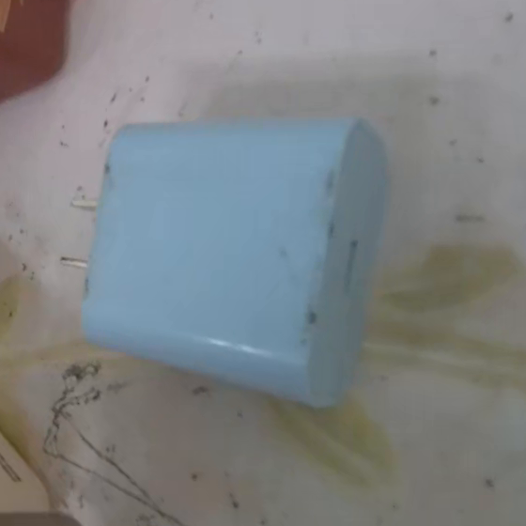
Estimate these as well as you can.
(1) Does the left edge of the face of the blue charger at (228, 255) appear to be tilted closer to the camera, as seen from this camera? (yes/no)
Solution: no
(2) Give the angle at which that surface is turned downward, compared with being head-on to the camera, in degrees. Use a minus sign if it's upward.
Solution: -9
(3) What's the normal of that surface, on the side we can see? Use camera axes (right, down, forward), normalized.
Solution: [-0.36, -0.13, -0.93]
